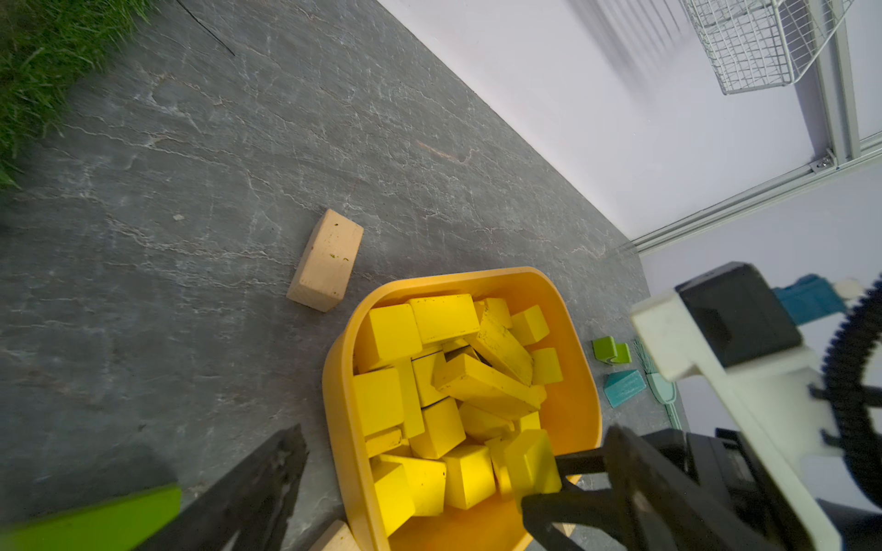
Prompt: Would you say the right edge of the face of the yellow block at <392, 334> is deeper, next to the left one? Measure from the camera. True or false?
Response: true

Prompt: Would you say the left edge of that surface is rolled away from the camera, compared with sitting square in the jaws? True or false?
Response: false

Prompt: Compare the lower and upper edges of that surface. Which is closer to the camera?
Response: lower

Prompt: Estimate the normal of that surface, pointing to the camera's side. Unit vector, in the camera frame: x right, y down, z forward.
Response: [0.59, -0.37, -0.71]

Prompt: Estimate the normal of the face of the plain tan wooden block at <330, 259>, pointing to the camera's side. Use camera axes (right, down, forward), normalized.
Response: [0.63, -0.33, -0.71]

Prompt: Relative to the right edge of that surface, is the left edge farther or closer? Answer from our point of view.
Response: closer

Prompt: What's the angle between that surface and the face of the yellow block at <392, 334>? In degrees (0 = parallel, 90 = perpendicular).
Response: 3°

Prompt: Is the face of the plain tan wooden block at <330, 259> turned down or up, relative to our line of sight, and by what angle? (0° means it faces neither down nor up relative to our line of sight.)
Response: up by 23°

